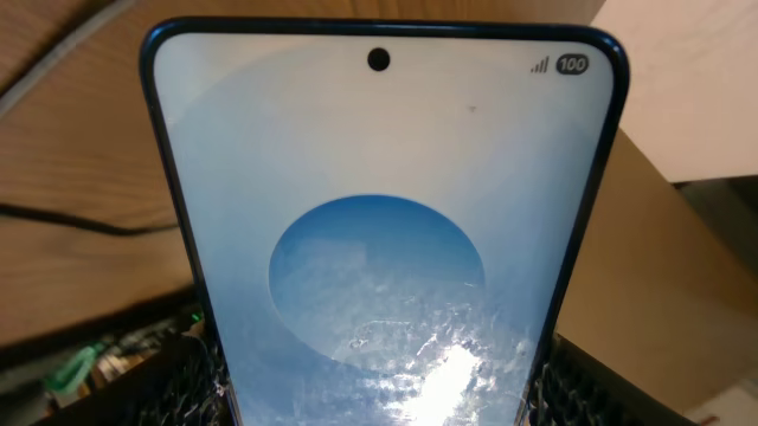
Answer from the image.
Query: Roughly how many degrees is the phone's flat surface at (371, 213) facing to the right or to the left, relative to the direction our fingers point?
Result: left by 1°
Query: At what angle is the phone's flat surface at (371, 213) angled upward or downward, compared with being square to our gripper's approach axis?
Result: up by 1°
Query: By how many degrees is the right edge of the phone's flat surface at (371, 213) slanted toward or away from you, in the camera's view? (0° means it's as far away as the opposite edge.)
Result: toward by 3°
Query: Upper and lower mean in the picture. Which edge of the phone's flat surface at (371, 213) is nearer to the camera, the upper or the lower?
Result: upper
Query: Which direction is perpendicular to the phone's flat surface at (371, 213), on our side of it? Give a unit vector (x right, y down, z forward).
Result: x=-0.03, y=0.42, z=-0.91
